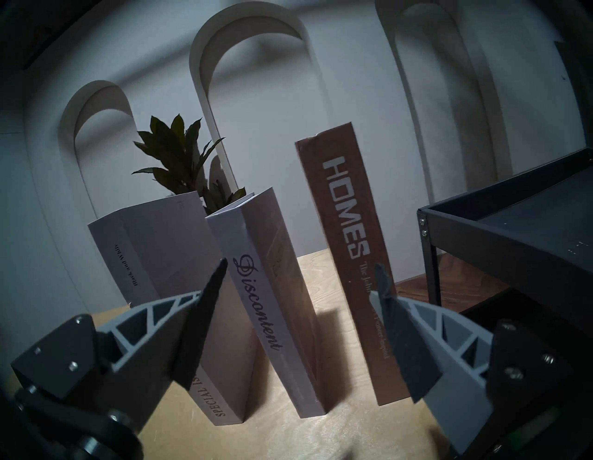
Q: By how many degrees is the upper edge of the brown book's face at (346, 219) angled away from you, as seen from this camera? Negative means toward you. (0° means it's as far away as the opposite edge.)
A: -14
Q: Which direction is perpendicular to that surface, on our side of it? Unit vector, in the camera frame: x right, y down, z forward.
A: (-0.02, 0.28, -0.96)
